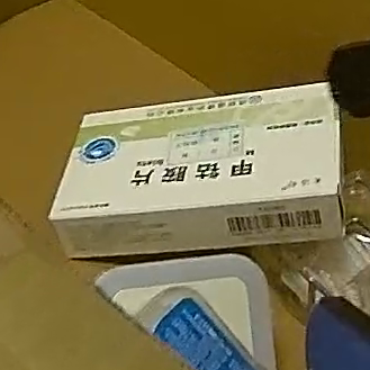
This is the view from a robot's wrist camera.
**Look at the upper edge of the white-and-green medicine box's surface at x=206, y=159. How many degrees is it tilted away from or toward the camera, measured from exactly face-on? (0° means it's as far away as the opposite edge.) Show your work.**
Normal (right, down, forward): (-0.23, -0.72, -0.66)
Result: 49 degrees away from the camera

